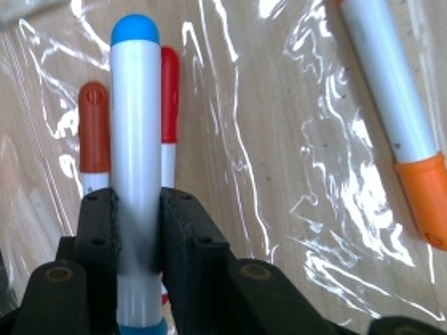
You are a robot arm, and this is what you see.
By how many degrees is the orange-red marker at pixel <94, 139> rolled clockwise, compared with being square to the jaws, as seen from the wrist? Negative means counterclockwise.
-3
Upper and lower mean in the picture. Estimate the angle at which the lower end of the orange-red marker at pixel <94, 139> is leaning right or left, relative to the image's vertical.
right by 2°
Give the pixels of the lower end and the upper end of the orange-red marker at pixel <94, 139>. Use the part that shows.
<96, 193> and <92, 82>
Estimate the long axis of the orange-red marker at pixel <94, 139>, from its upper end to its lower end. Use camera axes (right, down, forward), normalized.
x=0.02, y=1.00, z=0.04
